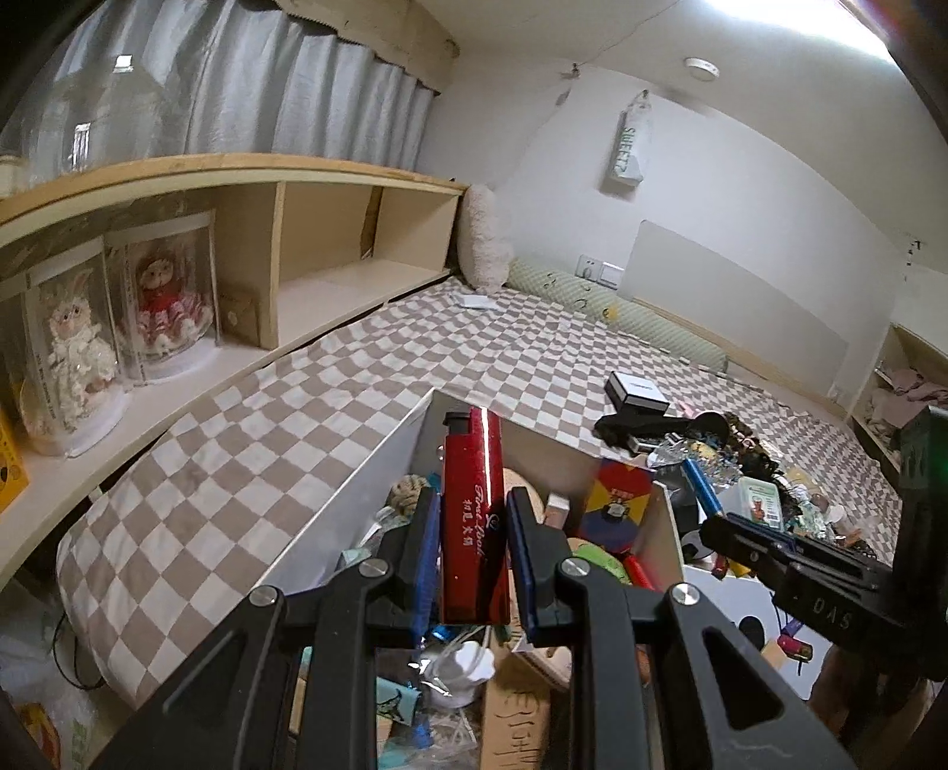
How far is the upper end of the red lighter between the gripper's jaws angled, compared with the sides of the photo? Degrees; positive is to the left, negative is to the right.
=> 1
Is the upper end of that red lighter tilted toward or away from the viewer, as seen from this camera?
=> Away from the viewer.
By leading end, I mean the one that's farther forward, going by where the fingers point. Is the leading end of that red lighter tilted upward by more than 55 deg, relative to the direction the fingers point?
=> No.
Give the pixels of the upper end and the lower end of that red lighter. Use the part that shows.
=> 472,407 and 476,625
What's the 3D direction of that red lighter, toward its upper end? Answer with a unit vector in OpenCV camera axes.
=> [-0.02, -0.80, 0.59]
